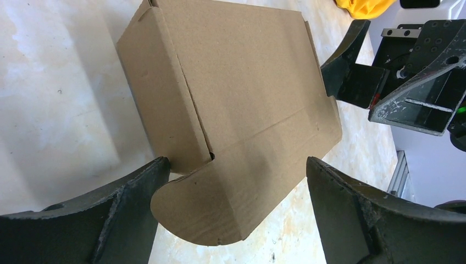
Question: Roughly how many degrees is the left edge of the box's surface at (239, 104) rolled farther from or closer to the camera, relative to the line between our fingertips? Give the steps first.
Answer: Normal (right, down, forward): x=0.69, y=-0.16, z=-0.71
Line between the fingertips: x=1.00, y=0.00, z=-0.02
Result: 44° closer to the camera.

